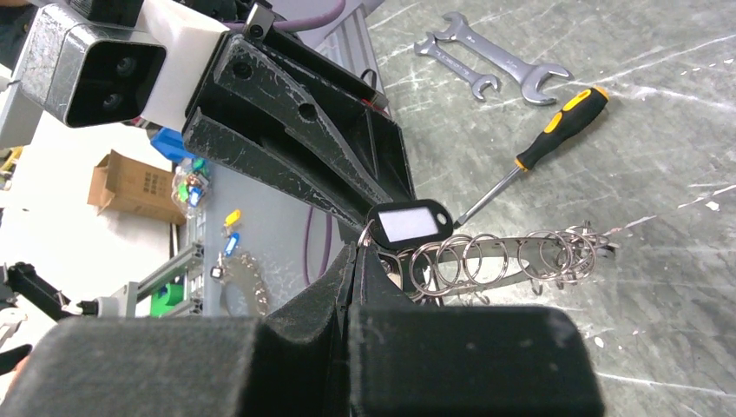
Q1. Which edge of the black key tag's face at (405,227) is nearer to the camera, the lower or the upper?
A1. the lower edge

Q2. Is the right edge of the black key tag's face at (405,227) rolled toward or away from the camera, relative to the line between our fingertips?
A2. away from the camera

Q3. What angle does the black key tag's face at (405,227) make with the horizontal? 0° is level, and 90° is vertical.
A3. 53 degrees

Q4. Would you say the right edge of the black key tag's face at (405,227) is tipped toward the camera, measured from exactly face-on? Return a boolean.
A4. false

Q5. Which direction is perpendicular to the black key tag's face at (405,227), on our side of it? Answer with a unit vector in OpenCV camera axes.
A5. [0.23, -0.52, -0.83]

